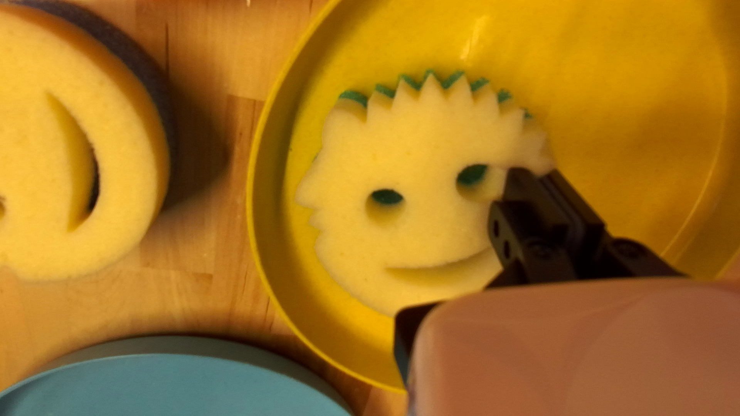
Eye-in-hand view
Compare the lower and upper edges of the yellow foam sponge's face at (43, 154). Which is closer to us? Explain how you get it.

Normal (right, down, forward): x=0.09, y=0.48, z=-0.87
Result: upper

